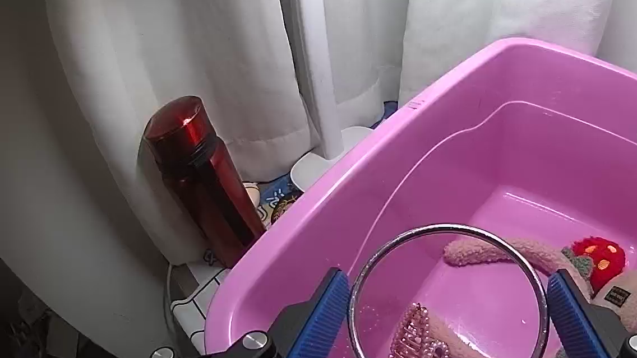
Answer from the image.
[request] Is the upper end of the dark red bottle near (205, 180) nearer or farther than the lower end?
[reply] nearer
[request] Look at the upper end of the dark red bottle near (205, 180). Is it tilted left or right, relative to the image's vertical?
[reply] left
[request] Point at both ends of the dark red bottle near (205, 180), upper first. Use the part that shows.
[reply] (170, 102) and (248, 255)
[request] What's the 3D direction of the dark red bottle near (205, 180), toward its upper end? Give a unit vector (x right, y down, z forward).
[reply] (-0.27, -0.77, -0.58)
